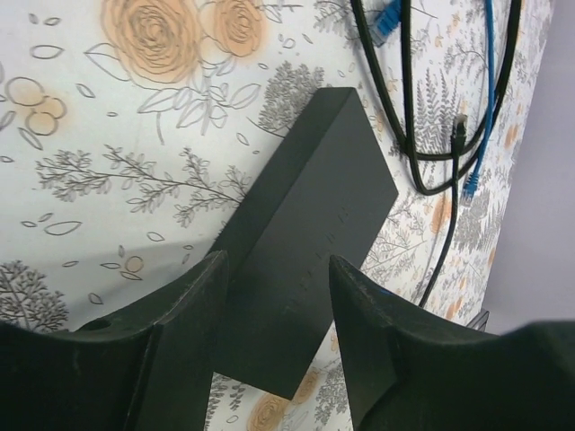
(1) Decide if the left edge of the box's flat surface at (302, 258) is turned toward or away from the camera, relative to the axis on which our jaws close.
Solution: Toward.
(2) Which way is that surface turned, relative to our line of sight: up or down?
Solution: Down.
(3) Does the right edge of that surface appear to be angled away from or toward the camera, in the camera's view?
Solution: Away.
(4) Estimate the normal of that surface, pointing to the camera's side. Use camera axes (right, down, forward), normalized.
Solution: [0.73, 0.20, -0.66]
